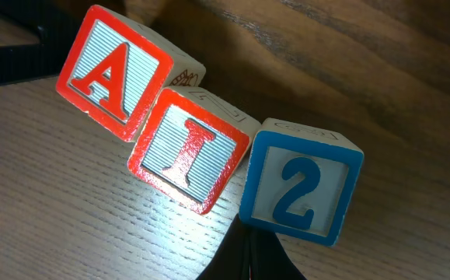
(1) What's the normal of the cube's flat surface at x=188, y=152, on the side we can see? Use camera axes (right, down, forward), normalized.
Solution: x=-0.22, y=0.17, z=-0.96
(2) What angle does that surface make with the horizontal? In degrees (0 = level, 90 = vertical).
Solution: 1 degree
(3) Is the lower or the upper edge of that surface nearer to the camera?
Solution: the upper edge
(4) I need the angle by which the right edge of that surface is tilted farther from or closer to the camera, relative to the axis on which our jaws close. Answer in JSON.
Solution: {"direction": "closer", "degrees": 8}
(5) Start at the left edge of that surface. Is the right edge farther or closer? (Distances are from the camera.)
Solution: closer
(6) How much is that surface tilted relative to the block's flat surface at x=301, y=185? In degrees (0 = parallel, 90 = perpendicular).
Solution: 3 degrees
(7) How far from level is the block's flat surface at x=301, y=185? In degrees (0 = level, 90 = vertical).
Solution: 4 degrees
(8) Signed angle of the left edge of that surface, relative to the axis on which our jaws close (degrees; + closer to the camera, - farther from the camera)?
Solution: -5
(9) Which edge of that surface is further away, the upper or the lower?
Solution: the lower edge
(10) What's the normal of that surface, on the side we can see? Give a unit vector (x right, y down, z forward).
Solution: x=-0.17, y=0.18, z=-0.97
